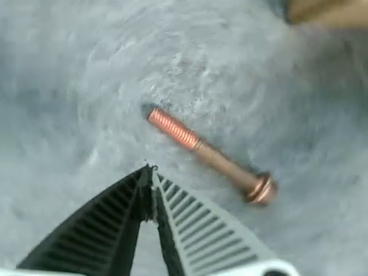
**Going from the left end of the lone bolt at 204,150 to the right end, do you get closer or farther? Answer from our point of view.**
Farther

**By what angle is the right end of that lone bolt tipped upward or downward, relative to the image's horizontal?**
36 degrees downward

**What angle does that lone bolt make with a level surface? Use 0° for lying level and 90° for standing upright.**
1 degree

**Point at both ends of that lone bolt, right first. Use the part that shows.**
271,199 and 141,105

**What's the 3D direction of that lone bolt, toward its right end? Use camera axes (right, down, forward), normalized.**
[0.80, 0.58, 0.13]

